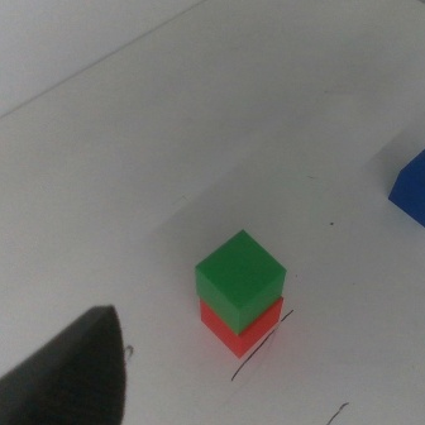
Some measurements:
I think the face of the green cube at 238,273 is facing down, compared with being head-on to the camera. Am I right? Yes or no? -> No
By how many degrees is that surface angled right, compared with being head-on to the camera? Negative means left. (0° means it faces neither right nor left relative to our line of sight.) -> 0
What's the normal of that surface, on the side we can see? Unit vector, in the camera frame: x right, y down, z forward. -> x=-0.03, y=-0.41, z=-0.91
